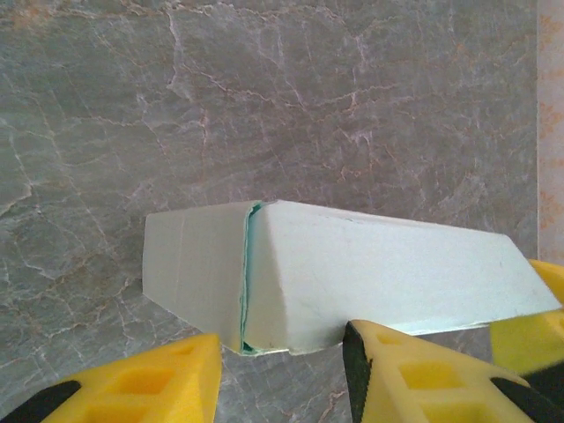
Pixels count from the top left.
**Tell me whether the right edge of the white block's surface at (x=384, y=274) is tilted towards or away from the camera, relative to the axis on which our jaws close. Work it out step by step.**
Normal (right, down, forward): [0.50, -0.41, -0.76]
Line between the fingertips: [1.00, -0.02, -0.01]
Result: away from the camera

